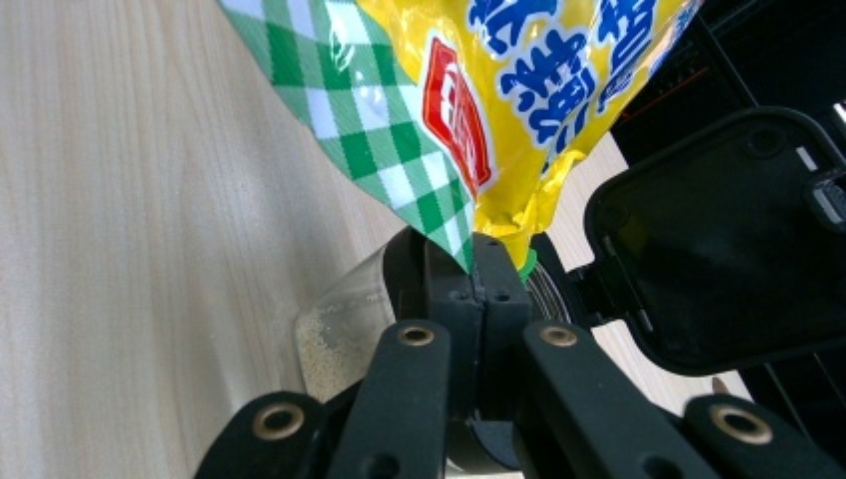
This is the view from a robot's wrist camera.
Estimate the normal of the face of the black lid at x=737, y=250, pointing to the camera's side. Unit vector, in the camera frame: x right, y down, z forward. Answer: (-0.65, -0.01, -0.76)
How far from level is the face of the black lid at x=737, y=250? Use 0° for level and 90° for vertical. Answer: 84 degrees
